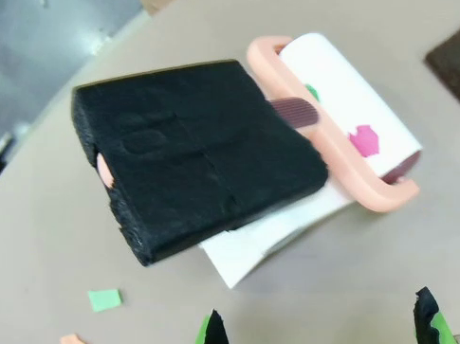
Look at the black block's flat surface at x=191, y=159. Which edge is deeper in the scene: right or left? right
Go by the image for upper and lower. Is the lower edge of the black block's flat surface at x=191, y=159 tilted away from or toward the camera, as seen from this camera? toward
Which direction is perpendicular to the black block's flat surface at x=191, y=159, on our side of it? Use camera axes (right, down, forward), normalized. [0.27, -0.55, -0.79]
